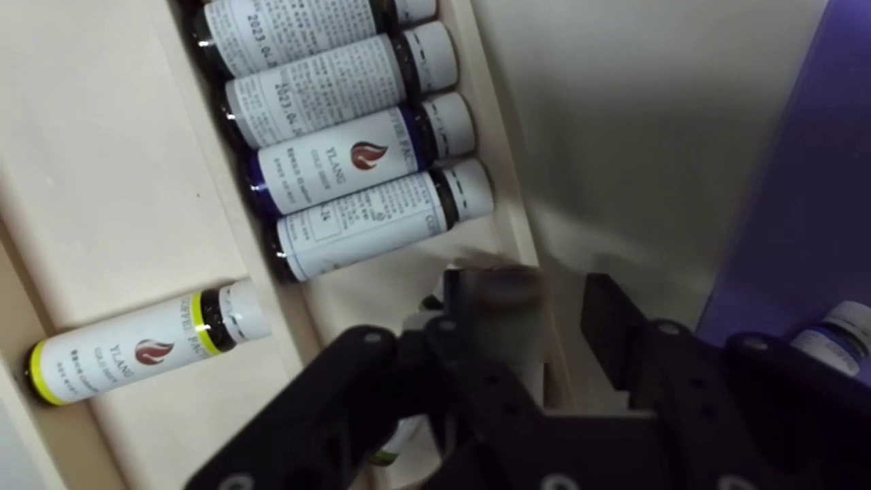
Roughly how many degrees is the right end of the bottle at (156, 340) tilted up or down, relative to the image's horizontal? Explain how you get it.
Ends: right (260, 305); left (28, 384)
Result: 19° up

